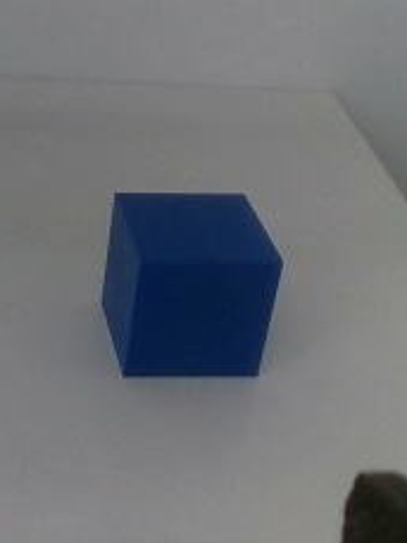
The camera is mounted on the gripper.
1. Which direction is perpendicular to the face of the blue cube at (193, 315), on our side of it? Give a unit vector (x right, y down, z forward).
(0.21, 0.62, -0.75)
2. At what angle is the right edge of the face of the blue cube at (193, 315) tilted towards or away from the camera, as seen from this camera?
16 deg away.
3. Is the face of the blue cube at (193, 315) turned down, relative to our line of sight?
Yes.
